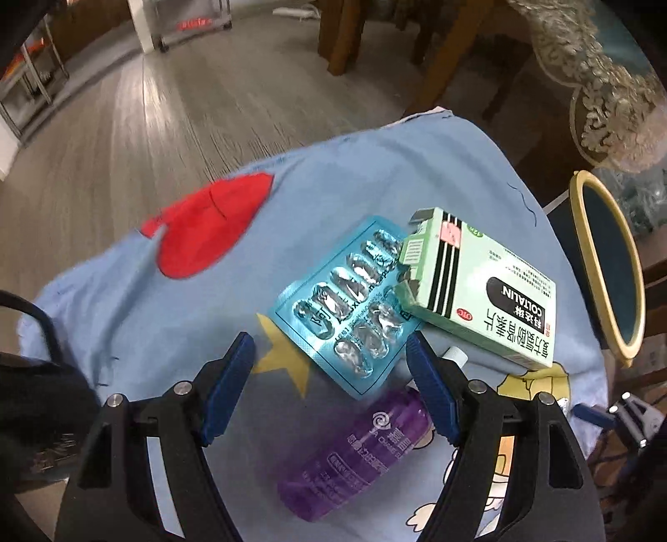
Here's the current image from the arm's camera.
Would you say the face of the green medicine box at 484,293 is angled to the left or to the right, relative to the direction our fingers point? To the right
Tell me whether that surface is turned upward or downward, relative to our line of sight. Upward
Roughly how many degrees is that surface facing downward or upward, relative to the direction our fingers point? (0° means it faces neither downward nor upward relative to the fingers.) 38 deg upward
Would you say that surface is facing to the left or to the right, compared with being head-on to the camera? To the right
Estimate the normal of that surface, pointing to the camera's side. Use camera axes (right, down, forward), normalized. x=0.19, y=-0.39, z=-0.90
